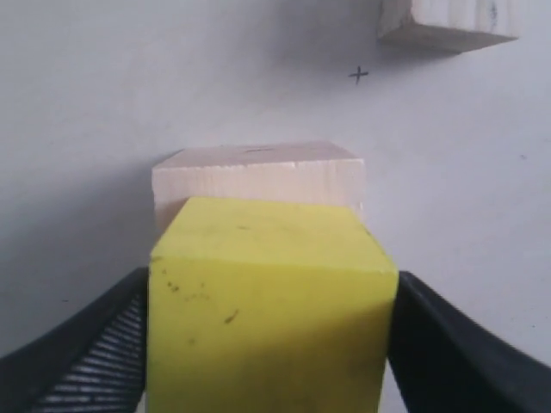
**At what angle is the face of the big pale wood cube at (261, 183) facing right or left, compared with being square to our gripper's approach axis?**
2° right

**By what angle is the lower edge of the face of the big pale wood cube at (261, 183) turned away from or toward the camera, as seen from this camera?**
8° away

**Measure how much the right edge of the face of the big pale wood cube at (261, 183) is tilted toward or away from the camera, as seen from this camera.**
1° away

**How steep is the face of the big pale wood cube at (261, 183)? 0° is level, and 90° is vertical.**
3°

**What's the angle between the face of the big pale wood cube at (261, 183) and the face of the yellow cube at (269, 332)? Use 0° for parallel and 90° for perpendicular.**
1°

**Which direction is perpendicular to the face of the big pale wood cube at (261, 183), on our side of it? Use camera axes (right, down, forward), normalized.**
(0.04, 0.19, -0.98)

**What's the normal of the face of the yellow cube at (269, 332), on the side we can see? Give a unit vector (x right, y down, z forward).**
(0.04, 0.21, -0.98)

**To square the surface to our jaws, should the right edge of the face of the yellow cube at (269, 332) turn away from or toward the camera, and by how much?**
Turn it 2° toward the camera

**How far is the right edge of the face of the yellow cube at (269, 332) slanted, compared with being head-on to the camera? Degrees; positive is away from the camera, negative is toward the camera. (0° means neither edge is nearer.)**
2

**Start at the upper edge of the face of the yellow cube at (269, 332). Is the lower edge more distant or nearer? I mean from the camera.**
More distant

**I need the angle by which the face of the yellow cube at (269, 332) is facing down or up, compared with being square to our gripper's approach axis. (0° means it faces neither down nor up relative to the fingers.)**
11° up

